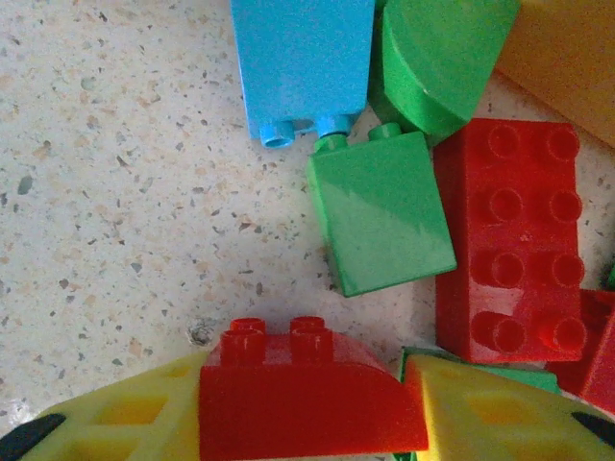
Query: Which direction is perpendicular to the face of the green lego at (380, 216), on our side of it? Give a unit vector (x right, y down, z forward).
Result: x=0.08, y=-0.06, z=-0.99
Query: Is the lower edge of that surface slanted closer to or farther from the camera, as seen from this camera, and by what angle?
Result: 6° closer to the camera
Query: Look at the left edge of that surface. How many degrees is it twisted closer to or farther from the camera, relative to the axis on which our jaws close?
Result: 5° closer to the camera
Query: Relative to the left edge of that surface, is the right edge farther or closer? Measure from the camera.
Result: farther
